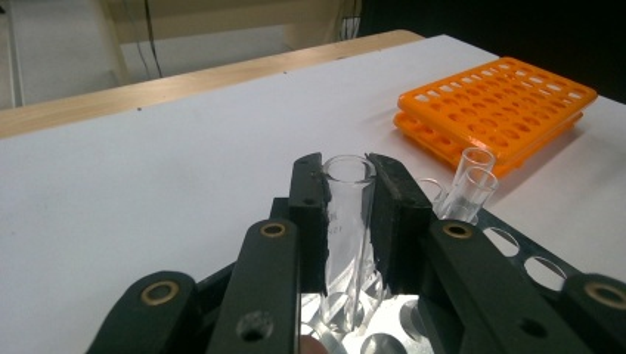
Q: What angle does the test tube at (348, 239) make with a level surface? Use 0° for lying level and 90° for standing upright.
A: 65°
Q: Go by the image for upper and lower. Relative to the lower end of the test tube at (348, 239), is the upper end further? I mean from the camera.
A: nope
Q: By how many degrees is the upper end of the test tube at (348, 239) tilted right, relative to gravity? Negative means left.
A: -10
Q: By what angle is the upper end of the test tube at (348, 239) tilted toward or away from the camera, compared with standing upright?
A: 23° away from the camera
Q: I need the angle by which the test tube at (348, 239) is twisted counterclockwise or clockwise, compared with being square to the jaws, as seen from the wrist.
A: 2° clockwise
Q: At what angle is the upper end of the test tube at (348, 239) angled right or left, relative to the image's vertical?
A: 5° right
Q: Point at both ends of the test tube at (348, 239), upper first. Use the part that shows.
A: (355, 155) and (340, 331)
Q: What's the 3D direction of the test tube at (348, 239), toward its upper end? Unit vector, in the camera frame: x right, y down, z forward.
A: (0.04, -0.95, -0.30)
